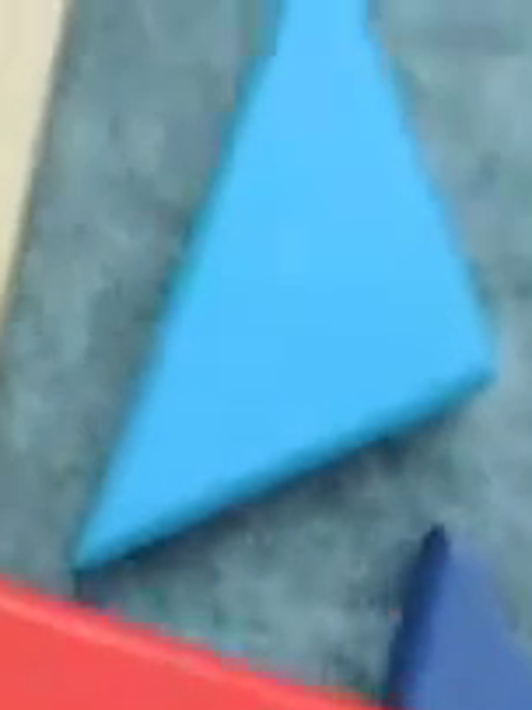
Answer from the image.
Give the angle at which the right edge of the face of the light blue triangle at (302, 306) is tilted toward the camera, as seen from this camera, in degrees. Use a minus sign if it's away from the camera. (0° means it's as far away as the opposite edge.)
-7

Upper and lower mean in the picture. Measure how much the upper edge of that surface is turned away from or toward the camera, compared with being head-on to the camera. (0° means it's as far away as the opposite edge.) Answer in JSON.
{"direction": "away", "degrees": 8}

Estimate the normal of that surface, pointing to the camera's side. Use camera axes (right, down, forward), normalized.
x=0.10, y=-0.12, z=-0.99

